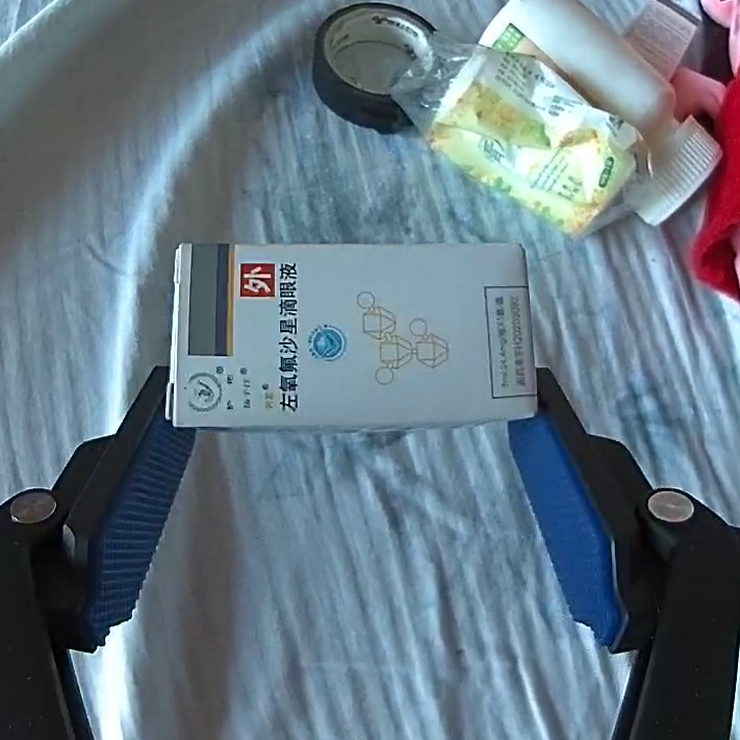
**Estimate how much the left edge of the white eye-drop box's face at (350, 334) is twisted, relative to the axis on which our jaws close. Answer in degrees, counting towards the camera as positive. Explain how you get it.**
Normal (right, down, forward): x=0.10, y=-0.15, z=-0.98
Line between the fingertips: x=1.00, y=0.00, z=0.04
Result: 4

